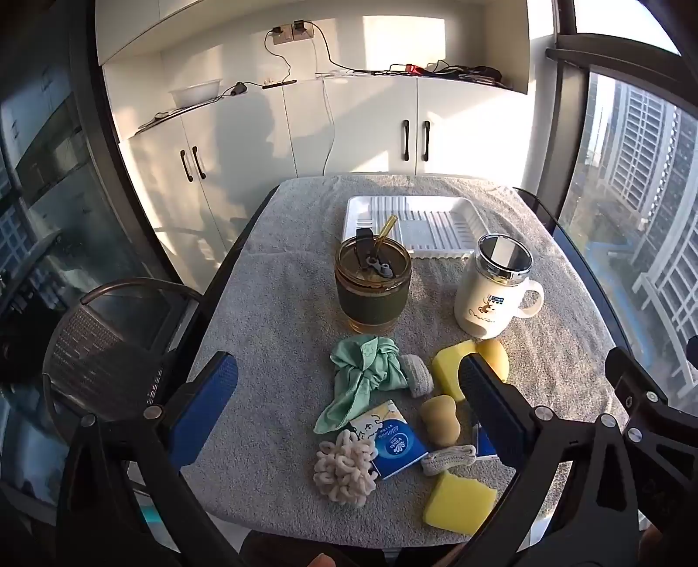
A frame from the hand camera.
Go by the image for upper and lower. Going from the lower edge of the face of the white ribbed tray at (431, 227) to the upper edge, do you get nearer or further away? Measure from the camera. further away
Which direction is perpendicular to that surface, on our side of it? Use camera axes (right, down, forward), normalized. (-0.08, -0.70, -0.71)
